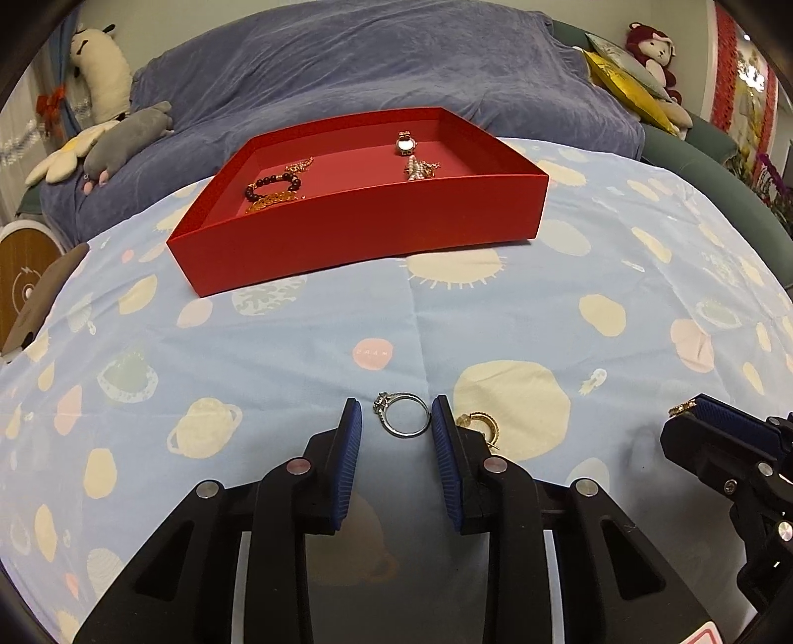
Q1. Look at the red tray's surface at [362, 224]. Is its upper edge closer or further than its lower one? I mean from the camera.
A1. closer

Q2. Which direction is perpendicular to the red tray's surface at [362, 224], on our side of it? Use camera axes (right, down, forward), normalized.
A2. (0.17, 0.75, -0.64)

